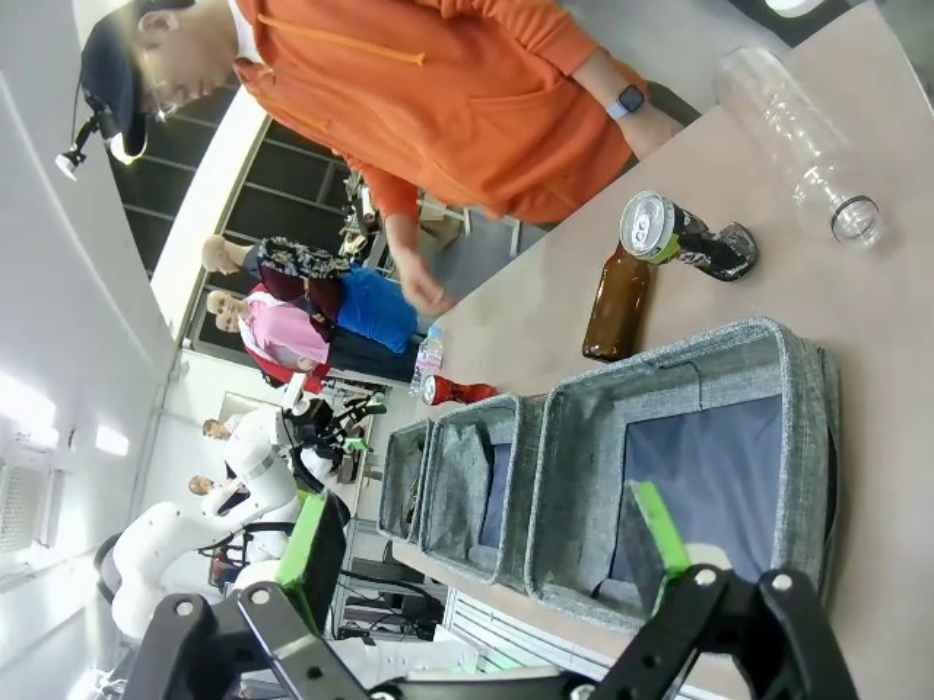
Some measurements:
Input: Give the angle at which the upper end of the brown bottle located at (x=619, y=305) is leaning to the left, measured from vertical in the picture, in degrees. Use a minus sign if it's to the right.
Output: -15
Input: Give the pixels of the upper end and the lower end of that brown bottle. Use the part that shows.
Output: (x=633, y=248) and (x=604, y=362)
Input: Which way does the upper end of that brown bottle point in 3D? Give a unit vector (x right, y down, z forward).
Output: (0.28, -0.96, 0.03)
